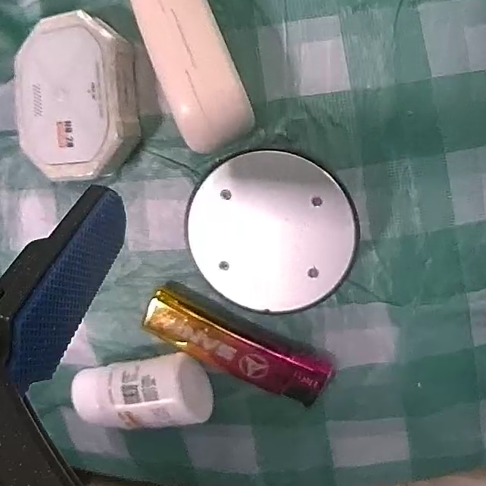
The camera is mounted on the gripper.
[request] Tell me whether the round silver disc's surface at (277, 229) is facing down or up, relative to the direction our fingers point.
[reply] Up
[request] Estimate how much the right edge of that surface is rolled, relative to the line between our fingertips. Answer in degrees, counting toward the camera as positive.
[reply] 3
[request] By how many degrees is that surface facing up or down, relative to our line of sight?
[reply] Down by 12 degrees
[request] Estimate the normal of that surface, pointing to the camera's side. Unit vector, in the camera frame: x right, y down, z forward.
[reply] [-0.20, 0.23, -0.95]
